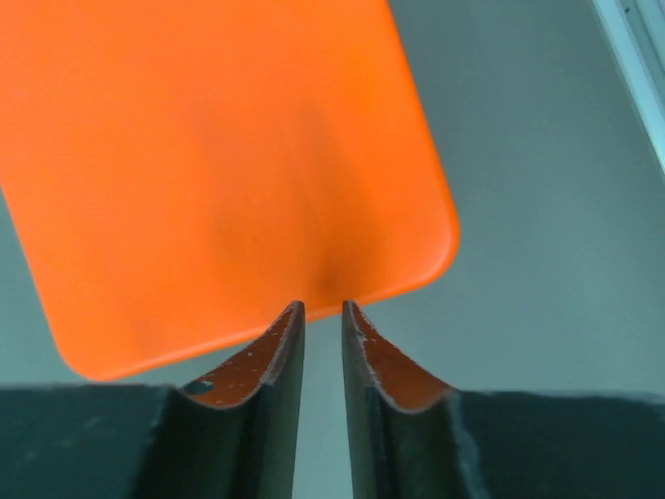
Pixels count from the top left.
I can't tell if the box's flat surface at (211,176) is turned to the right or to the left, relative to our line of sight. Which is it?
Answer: Left
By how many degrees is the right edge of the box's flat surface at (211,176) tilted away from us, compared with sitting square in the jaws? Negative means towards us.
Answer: -7
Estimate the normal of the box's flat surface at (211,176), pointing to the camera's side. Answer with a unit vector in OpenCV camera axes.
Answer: [-0.10, 0.07, -0.99]
